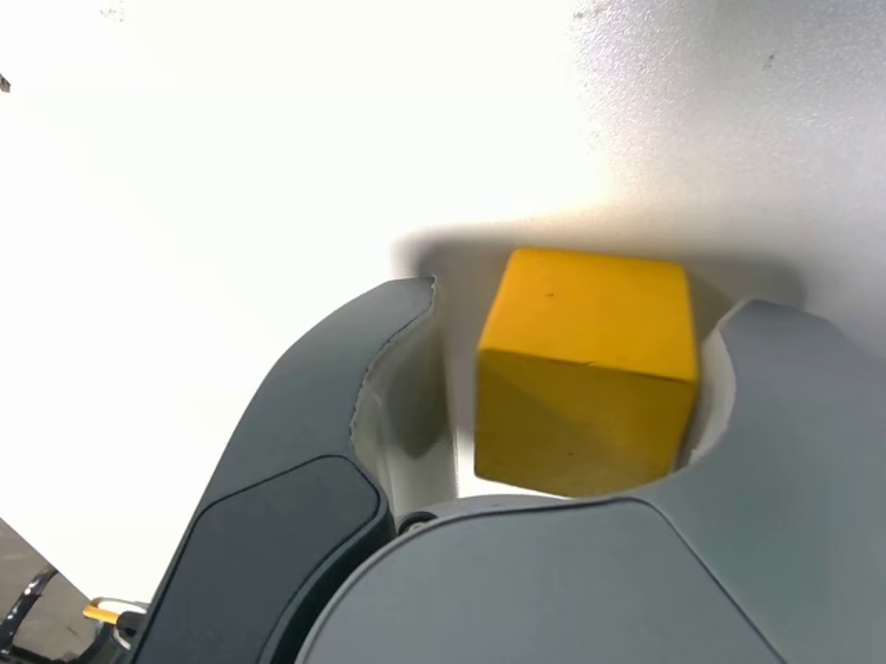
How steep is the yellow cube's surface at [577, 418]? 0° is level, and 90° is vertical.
6 deg

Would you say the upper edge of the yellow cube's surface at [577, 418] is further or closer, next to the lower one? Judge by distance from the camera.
closer

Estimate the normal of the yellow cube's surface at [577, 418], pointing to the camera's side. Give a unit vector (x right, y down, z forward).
[-0.33, 0.51, -0.80]

